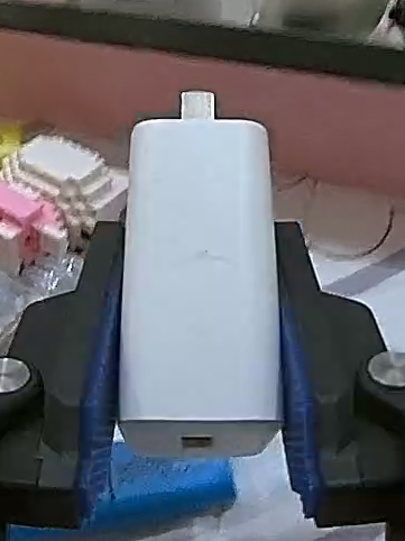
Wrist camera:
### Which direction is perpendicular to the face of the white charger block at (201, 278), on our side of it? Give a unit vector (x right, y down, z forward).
(-0.04, -0.42, -0.91)

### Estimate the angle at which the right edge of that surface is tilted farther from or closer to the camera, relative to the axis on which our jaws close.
closer by 4 degrees

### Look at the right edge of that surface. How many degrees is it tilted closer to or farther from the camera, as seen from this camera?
closer by 3 degrees

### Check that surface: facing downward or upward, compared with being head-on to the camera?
up

